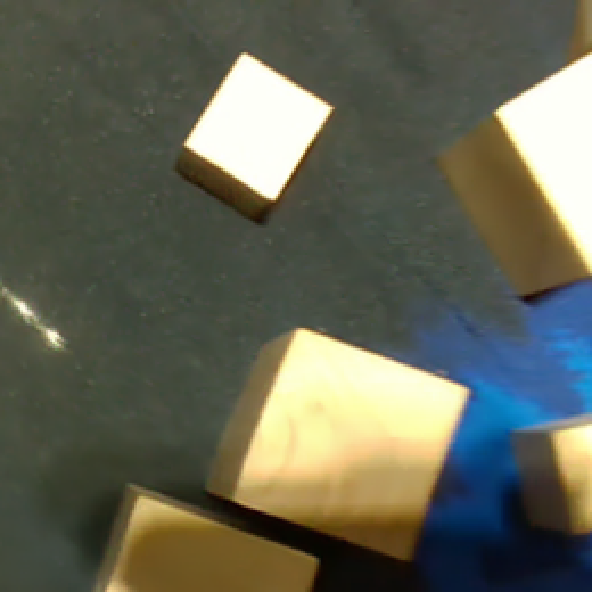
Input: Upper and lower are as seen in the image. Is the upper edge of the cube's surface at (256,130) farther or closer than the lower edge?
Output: farther
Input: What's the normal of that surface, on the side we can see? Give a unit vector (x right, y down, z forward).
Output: x=0.21, y=-0.10, z=-0.97
